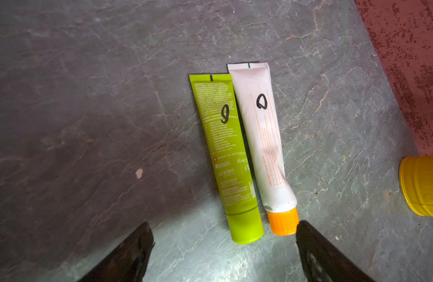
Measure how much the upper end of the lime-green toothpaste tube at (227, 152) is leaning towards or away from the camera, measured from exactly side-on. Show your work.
Ends: upper (208, 69); lower (249, 243)
Axis, lower to upper (right, down, forward): [-0.22, -0.94, 0.27]
Result: Away by 14°
